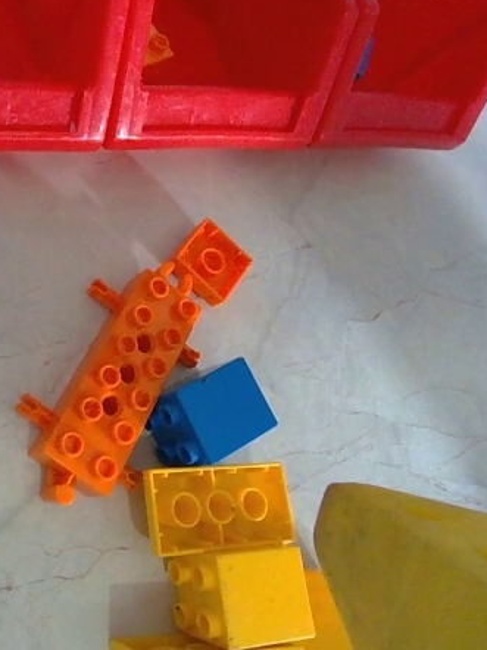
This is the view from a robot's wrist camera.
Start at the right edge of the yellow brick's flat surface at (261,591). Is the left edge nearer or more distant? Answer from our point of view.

Nearer.

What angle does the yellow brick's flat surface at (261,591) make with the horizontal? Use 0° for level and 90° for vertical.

2°.

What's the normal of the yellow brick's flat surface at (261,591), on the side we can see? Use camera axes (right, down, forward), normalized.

(0.58, -0.29, -0.76)

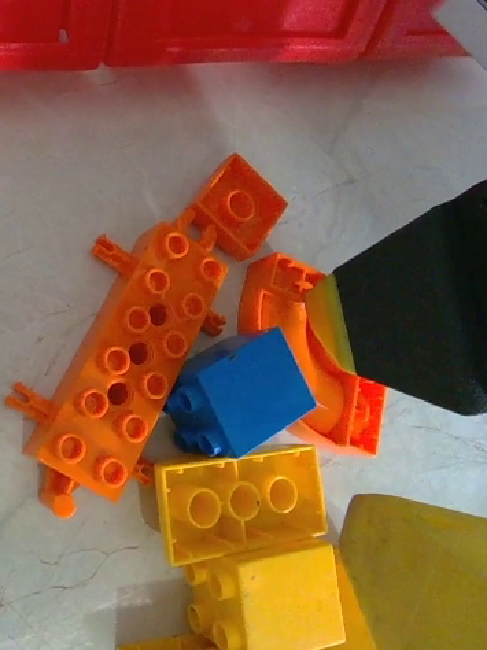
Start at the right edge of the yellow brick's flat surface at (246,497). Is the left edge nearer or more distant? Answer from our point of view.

Nearer.

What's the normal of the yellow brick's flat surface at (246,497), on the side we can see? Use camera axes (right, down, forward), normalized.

(0.56, -0.14, -0.82)

